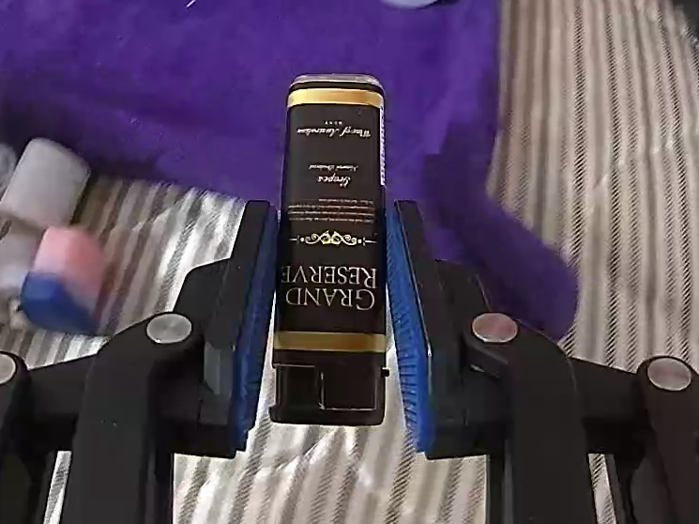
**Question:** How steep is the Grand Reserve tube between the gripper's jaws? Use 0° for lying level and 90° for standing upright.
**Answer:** 10 deg

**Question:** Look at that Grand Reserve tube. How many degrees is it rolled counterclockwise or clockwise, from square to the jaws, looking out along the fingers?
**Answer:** 2 deg CW

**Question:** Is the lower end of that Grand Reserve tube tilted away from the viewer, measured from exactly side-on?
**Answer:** no

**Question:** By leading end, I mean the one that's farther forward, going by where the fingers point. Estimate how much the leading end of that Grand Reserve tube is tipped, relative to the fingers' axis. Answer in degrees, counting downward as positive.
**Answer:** -48

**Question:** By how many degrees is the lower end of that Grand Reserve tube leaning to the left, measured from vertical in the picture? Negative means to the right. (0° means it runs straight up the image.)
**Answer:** 1

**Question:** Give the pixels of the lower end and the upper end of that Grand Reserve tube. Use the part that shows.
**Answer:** (x=330, y=426) and (x=337, y=74)

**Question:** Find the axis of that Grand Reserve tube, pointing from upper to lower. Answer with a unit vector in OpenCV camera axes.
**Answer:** x=-0.01, y=0.99, z=-0.14

